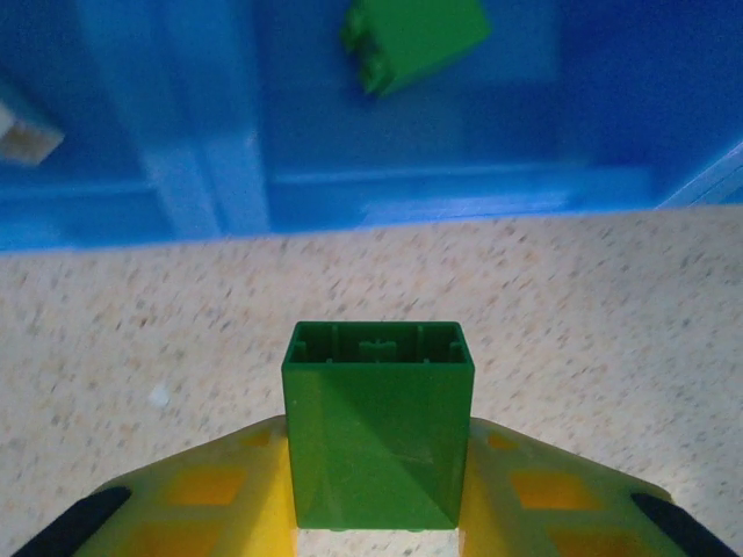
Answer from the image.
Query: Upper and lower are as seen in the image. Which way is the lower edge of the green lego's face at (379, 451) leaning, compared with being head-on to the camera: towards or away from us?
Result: away
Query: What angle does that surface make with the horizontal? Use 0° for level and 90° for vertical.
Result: 14 deg
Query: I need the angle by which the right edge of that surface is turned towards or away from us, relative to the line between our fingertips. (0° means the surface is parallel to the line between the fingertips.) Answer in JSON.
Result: {"direction": "away", "degrees": 1}
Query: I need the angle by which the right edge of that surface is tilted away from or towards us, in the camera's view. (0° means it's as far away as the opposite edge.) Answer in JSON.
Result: {"direction": "away", "degrees": 1}
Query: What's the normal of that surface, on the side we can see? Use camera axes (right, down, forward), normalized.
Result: (0.00, 0.31, -0.95)
